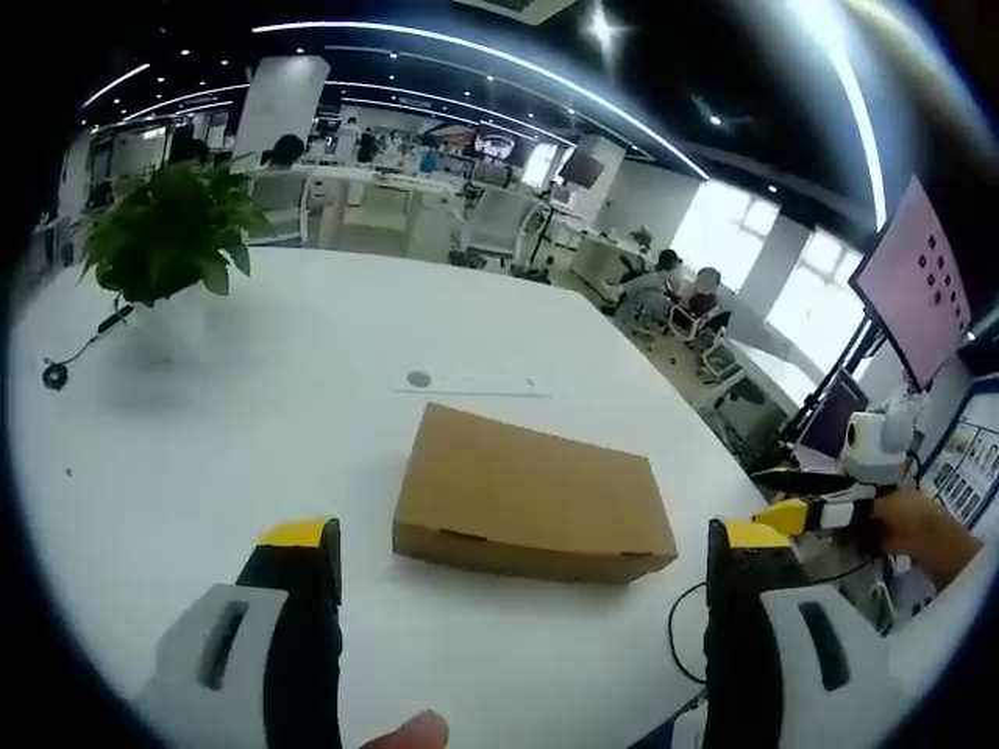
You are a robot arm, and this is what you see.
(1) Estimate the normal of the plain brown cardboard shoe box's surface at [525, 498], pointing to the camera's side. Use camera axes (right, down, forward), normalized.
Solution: x=0.30, y=-0.78, z=-0.55
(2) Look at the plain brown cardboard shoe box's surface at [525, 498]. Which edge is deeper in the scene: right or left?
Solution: Right.
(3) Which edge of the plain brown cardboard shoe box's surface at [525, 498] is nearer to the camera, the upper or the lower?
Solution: Lower.
